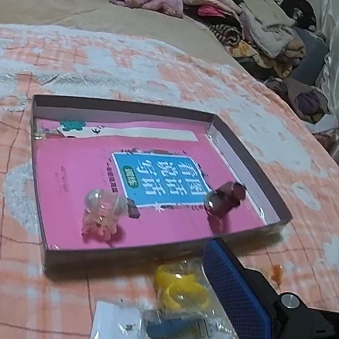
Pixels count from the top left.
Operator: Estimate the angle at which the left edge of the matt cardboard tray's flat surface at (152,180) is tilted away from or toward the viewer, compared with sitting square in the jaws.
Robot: Toward the viewer by 11°
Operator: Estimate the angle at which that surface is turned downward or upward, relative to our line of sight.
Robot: Upward by 46°
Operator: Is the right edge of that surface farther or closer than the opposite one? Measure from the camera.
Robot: Farther
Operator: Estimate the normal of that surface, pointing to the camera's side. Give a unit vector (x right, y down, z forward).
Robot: x=0.39, y=-0.71, z=-0.59
